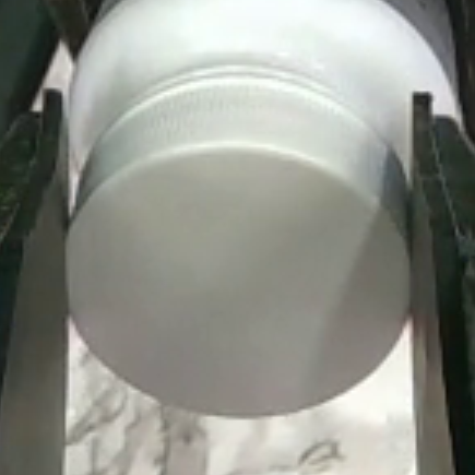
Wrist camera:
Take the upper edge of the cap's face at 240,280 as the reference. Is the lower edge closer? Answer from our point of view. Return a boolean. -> false
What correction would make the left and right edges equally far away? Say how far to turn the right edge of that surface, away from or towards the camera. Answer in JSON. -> {"turn": "away", "degrees": 4}
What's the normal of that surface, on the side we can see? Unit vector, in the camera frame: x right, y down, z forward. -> x=-0.05, y=0.63, z=-0.78
